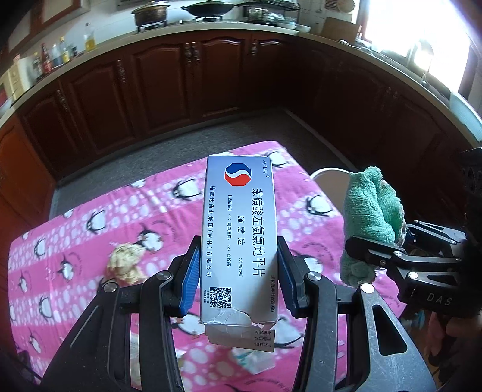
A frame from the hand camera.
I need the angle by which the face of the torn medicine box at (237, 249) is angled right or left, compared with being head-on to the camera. 2 degrees right
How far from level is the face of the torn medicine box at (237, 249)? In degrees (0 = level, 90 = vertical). 14 degrees
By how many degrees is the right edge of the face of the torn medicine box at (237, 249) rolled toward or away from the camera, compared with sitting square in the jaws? 2 degrees away
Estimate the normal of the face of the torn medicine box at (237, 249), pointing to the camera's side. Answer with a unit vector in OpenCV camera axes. [0.06, -0.39, -0.92]
